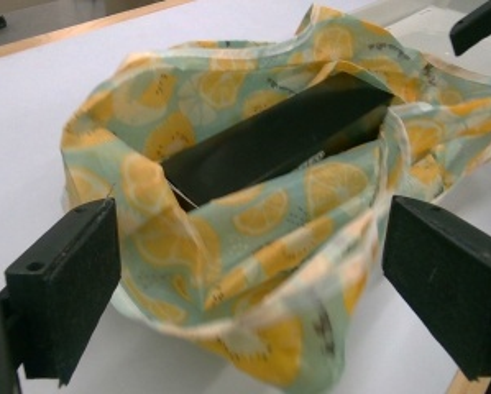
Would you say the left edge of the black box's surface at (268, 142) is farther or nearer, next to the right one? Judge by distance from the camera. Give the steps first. Normal (right, down, forward): [0.11, -0.67, -0.74]
Result: Nearer
